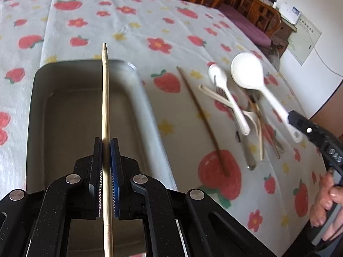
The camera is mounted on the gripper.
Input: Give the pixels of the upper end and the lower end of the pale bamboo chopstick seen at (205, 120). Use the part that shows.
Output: (176, 66) and (227, 177)
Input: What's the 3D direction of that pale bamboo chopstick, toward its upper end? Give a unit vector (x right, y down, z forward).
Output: (-0.33, -0.86, 0.38)
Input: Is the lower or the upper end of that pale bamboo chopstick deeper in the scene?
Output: Upper
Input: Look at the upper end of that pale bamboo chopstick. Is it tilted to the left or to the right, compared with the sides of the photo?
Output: Left
